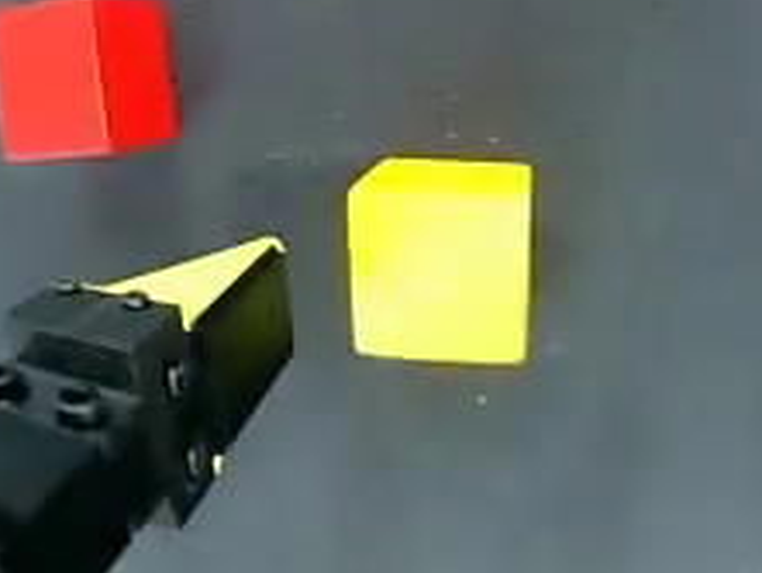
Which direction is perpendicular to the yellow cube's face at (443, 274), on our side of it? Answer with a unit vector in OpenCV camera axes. (-0.23, 0.33, -0.91)
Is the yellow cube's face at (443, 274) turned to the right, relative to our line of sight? no
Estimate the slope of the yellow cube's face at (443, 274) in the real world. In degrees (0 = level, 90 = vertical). 1°
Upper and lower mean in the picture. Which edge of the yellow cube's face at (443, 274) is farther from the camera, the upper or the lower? lower
